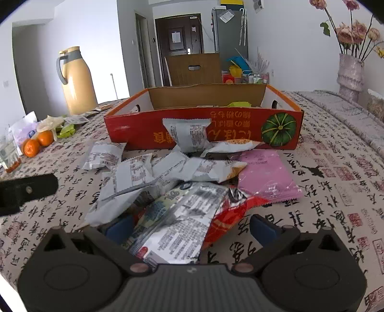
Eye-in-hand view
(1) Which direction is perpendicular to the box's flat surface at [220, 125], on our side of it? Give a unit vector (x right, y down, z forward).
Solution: x=-0.12, y=0.58, z=-0.81
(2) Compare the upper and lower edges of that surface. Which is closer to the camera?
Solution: the upper edge
